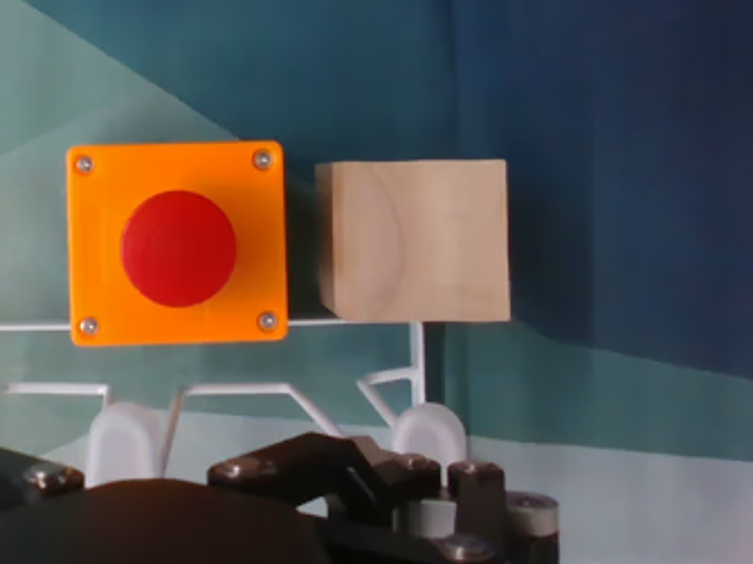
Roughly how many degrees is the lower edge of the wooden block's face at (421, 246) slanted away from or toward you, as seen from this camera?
away by 7°
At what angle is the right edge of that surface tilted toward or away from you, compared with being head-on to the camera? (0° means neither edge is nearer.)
away by 7°
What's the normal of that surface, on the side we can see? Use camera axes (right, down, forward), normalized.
(0.08, 0.16, -0.98)
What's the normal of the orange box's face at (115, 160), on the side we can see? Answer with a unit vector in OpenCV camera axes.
(0.20, 0.11, -0.97)
